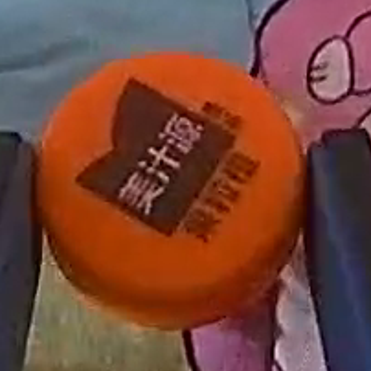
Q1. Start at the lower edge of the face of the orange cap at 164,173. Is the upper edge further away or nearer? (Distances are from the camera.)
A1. Further away.

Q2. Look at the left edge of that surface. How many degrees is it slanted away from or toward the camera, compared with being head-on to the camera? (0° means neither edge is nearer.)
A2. Away from the camera by 2 deg.

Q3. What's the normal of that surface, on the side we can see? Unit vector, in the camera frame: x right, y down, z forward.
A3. x=-0.01, y=-0.35, z=-0.94

